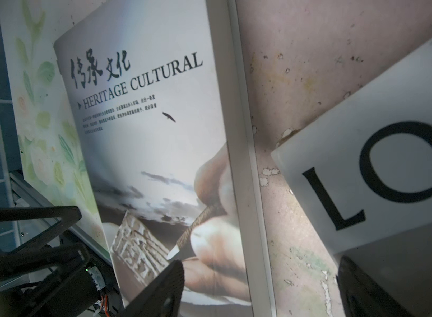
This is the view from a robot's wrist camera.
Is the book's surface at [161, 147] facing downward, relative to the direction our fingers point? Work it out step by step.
Normal (right, down, forward): x=-0.58, y=0.17, z=-0.79
Fingers: x=0.20, y=-0.42, z=0.89
Result: nope
